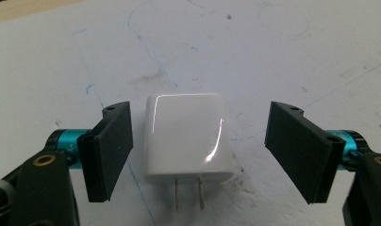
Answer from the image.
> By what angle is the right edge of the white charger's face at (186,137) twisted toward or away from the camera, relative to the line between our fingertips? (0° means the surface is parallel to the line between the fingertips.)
1° away from the camera.
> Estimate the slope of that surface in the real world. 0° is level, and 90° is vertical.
1°.
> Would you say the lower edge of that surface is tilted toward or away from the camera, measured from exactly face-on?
Toward the camera.
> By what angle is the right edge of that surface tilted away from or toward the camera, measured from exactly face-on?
2° away from the camera.
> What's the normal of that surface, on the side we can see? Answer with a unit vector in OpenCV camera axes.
[0.06, -0.51, -0.86]
